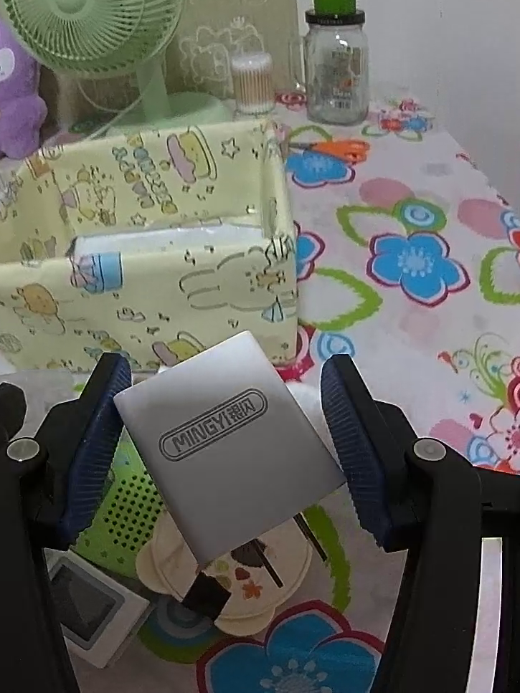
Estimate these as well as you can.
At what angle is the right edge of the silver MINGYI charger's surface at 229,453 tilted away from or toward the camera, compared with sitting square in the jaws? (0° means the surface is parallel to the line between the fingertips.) 1 degree toward the camera
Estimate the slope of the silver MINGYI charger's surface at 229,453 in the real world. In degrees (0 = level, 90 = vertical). 19 degrees
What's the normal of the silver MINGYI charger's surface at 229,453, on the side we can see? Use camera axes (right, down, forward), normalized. [0.05, -0.35, -0.94]
